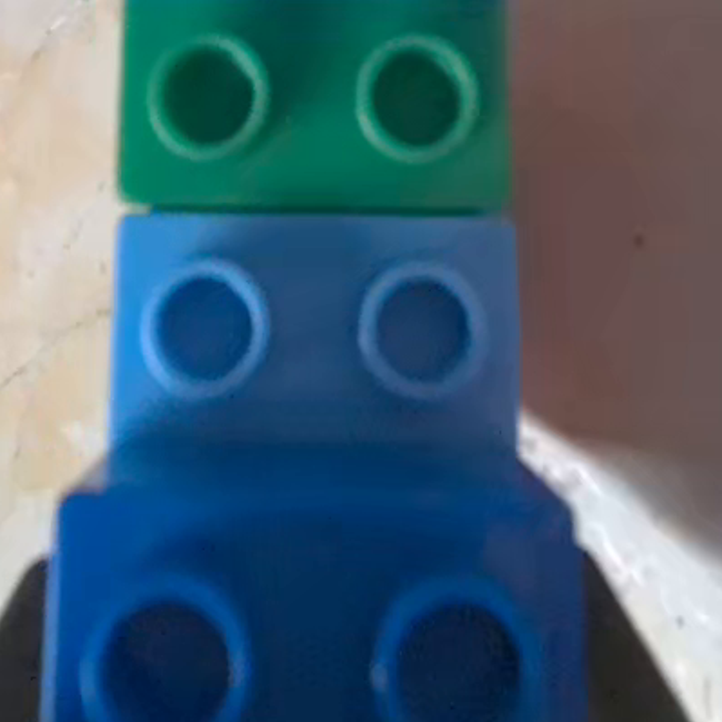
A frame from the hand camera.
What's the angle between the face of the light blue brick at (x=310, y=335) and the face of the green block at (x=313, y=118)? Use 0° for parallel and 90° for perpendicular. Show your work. Normal (right, down, forward): (0.05, 0.04, -1.00)
Other normal: (0.00, 0.09, -1.00)
Result: 4 degrees.
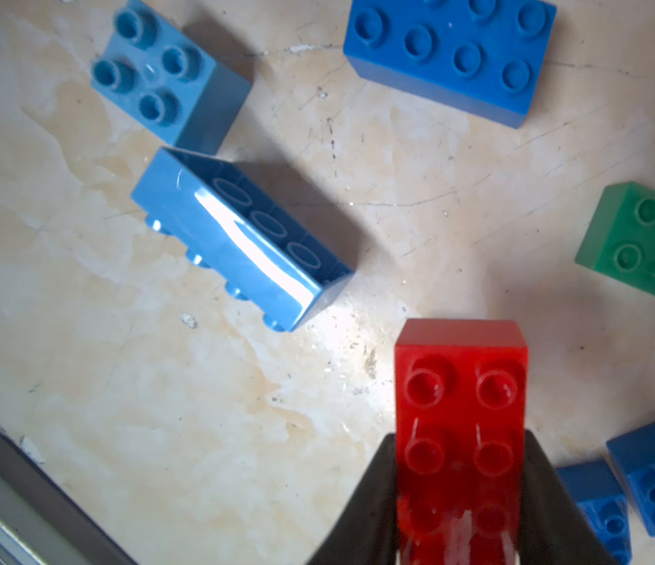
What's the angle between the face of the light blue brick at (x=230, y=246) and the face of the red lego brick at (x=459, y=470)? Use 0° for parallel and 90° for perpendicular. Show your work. Normal (right, down, forward): (-0.36, 0.17, -0.92)
Other normal: (-0.38, 0.09, -0.92)
Result: 5 degrees.
